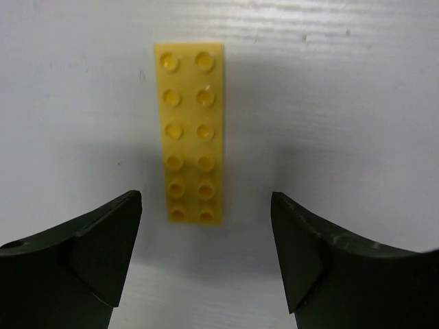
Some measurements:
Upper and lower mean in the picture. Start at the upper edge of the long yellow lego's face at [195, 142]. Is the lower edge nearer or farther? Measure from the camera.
Farther.
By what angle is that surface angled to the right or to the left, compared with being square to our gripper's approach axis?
6° left.
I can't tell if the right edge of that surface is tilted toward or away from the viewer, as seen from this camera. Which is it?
Toward.
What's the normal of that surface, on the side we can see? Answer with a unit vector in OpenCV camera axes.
[-0.09, 0.36, -0.93]
